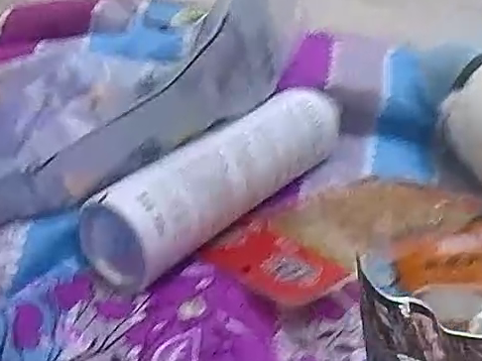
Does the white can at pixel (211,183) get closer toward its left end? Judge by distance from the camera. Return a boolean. True
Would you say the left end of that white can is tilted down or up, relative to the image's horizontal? Down.
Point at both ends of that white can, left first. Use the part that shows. (90,264) and (338,108)
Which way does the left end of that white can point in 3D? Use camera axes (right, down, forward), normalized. (-0.62, 0.38, -0.69)
